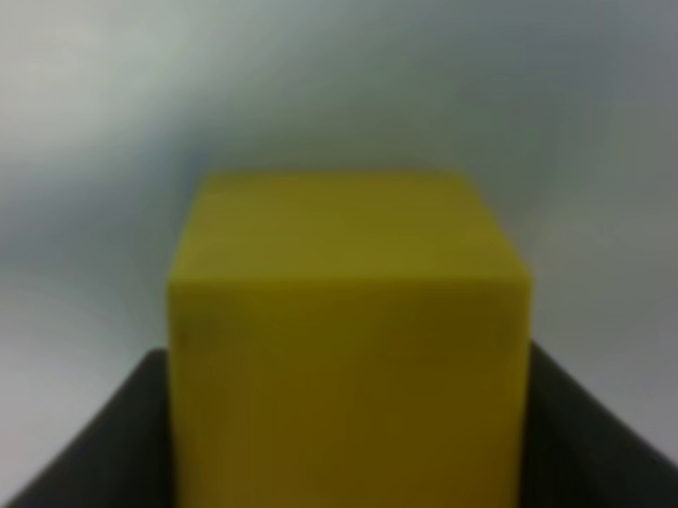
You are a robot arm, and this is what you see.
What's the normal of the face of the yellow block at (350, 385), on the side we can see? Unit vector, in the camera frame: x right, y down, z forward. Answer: x=0.08, y=0.27, z=-0.96
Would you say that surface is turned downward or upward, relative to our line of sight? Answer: down
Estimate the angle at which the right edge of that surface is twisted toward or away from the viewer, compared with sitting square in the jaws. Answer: 1° away
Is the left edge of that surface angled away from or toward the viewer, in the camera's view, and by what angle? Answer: 5° toward
